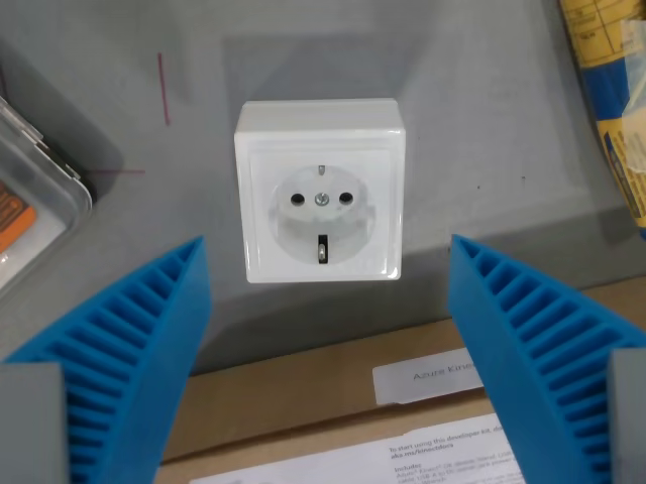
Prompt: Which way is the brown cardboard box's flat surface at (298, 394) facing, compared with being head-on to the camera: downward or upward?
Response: Upward.

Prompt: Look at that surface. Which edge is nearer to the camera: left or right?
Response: The right edge.

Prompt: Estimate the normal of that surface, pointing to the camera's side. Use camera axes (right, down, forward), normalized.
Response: [-0.26, -0.89, -0.36]

